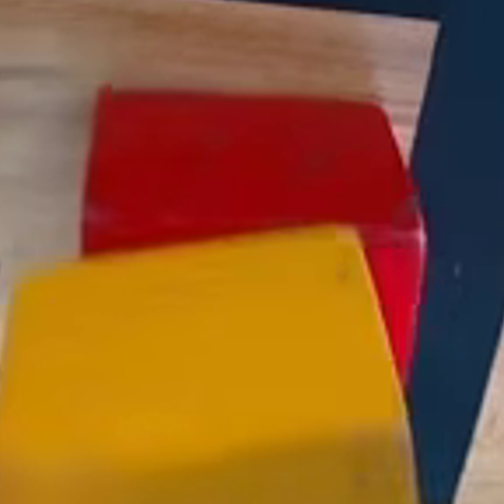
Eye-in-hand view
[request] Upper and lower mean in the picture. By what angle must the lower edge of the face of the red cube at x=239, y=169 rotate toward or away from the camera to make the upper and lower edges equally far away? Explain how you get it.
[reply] Normal (right, down, forward): (0.04, -0.89, -0.46)
Result: Turn it 66 deg away from the camera.
